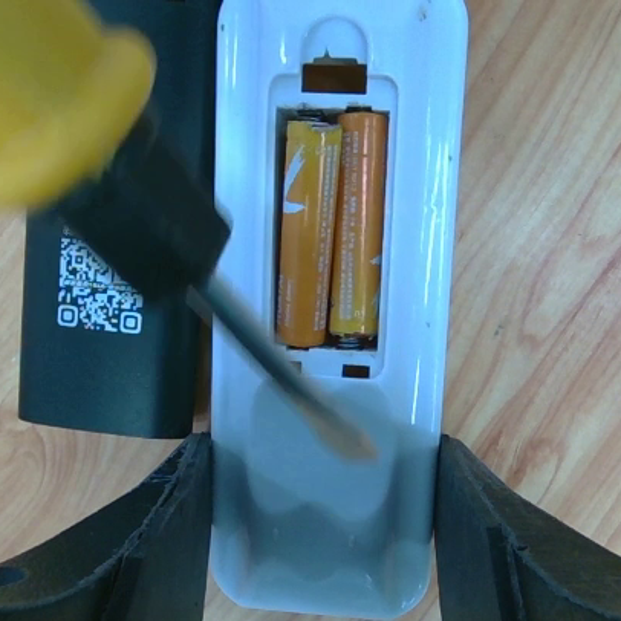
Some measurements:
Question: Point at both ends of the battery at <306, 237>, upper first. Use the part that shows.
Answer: <316, 121> and <296, 347>

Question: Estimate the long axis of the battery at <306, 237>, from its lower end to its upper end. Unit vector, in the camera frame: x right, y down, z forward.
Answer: [0.10, -0.99, -0.08]

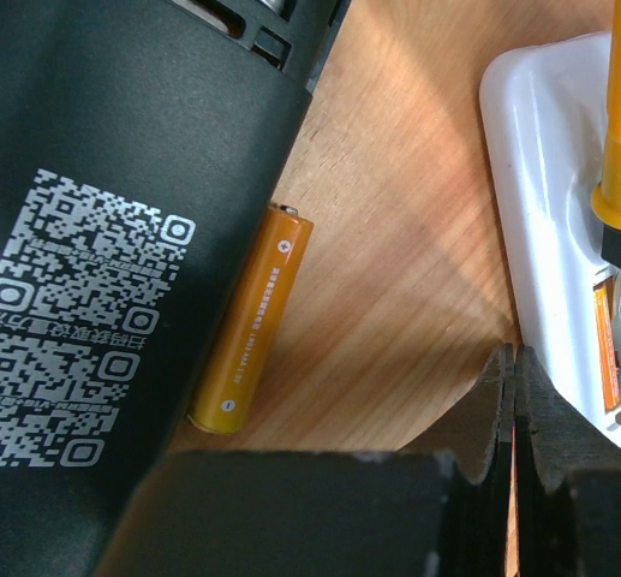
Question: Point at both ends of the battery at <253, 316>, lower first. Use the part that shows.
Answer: <210, 432> and <293, 208>

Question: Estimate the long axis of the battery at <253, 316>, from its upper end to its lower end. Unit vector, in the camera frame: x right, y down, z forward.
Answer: [-0.33, 0.93, 0.15]

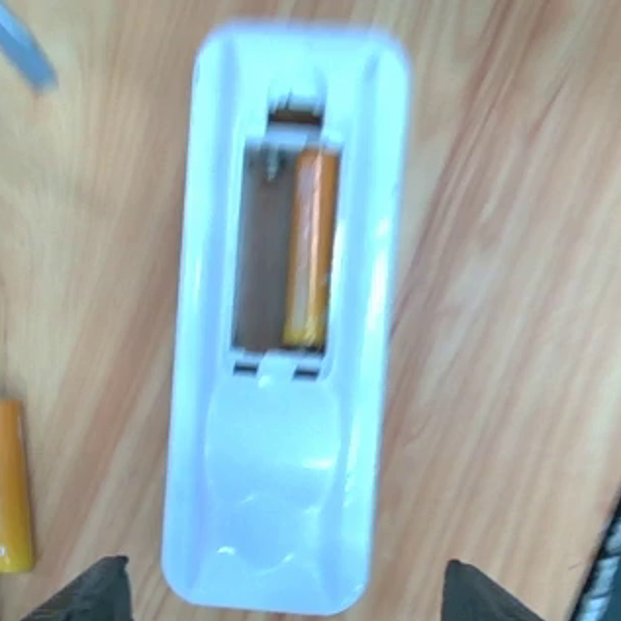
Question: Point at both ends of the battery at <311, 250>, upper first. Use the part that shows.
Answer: <319, 146> and <304, 348>

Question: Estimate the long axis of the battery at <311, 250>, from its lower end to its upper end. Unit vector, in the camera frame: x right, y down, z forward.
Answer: [0.08, -0.99, 0.13]

